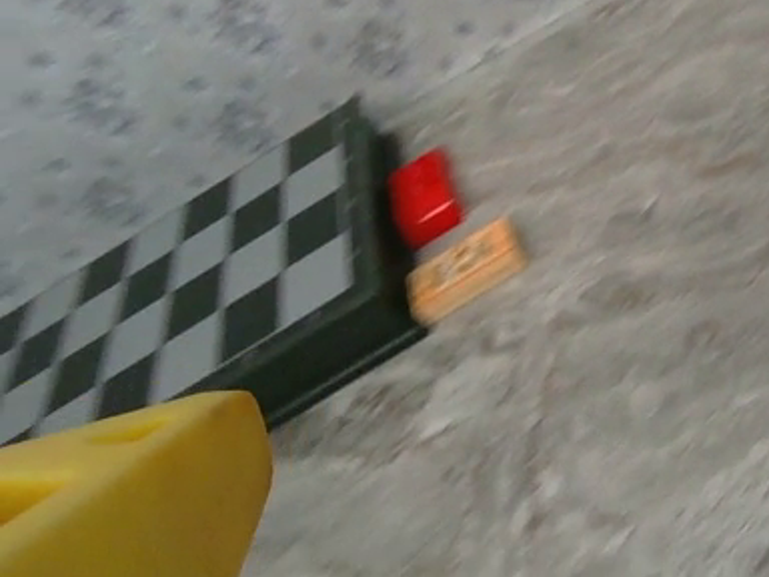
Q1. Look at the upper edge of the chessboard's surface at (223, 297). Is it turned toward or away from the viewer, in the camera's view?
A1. Away

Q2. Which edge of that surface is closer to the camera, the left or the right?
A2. The right edge

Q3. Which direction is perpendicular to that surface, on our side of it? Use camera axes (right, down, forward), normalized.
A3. x=-0.61, y=-0.50, z=-0.61

